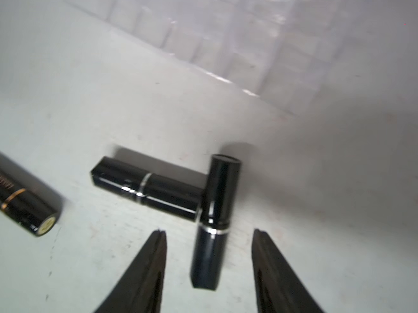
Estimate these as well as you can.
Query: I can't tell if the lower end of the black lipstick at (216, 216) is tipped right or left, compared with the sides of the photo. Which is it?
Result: Left.
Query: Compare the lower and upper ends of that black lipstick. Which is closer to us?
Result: Upper.
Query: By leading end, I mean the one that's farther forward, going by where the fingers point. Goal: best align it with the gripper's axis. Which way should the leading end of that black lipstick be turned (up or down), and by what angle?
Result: Turn it down by 65°.
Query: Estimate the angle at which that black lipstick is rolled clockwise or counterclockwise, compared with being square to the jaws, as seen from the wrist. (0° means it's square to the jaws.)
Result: Clockwise by 13°.
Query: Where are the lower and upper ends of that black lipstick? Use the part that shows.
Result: (201, 289) and (228, 156)
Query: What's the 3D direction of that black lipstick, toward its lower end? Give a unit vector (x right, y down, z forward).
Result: (-0.21, 0.96, 0.18)
